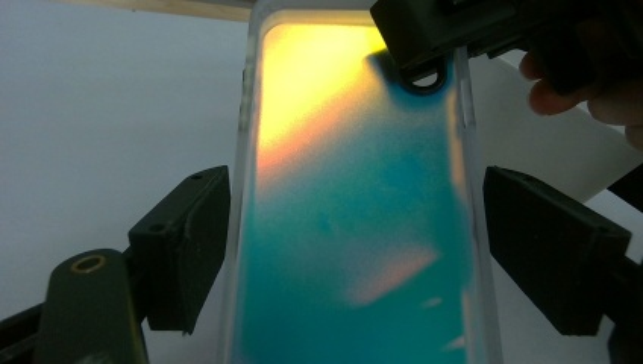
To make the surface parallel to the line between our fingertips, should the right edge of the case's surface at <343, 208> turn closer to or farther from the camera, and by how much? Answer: 0°
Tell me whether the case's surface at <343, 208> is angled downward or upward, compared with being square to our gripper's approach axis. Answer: Upward
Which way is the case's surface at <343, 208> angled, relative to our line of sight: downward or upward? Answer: Upward
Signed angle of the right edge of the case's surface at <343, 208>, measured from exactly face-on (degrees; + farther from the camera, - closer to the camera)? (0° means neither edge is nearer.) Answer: 3
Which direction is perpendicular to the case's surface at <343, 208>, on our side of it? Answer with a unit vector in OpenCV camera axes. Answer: [-0.01, -0.40, -0.92]
